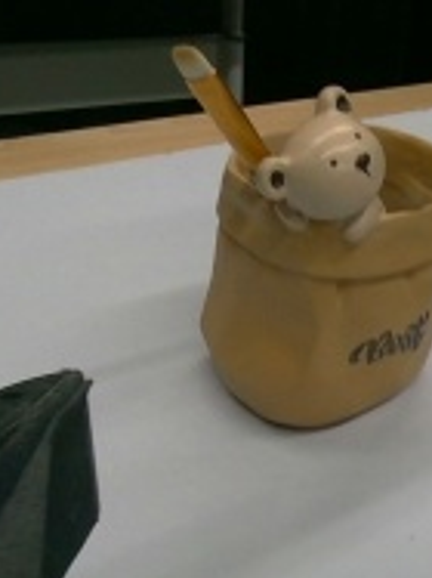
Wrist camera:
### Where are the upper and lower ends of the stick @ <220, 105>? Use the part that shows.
<178, 44> and <259, 161>

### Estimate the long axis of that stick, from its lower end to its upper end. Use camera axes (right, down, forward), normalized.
x=-0.42, y=-0.35, z=-0.84

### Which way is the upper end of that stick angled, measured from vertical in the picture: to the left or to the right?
Left

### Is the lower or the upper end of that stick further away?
Lower

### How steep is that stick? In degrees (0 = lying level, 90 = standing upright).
49°

